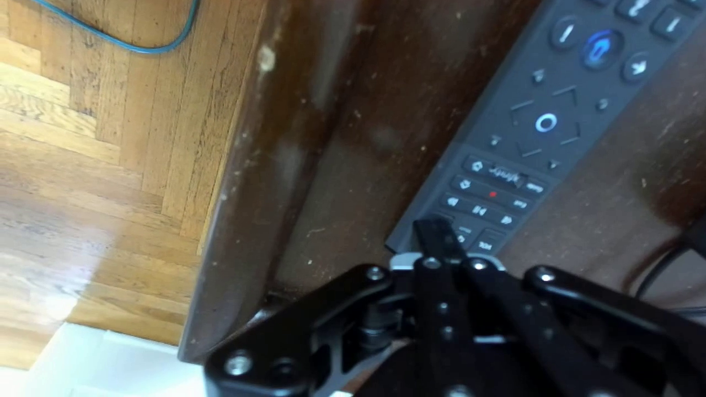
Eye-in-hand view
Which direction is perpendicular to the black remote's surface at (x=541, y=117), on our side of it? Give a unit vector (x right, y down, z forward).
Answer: (-0.05, 0.60, -0.80)
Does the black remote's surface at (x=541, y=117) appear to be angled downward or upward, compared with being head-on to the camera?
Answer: Downward.
